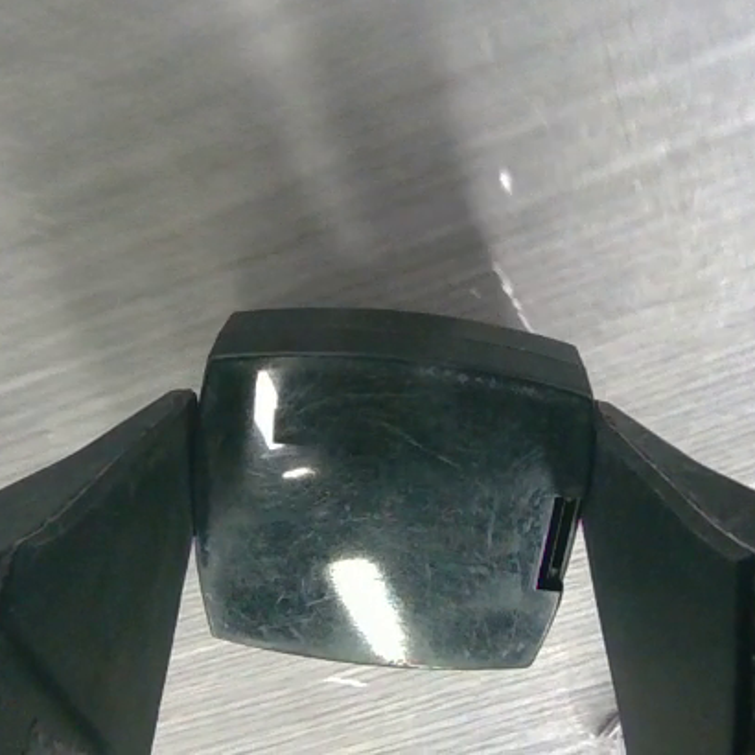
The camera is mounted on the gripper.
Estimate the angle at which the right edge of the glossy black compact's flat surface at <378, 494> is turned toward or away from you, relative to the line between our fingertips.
0°
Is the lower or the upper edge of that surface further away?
the lower edge
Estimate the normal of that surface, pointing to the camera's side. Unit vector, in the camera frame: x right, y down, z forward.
x=-0.04, y=0.43, z=-0.90
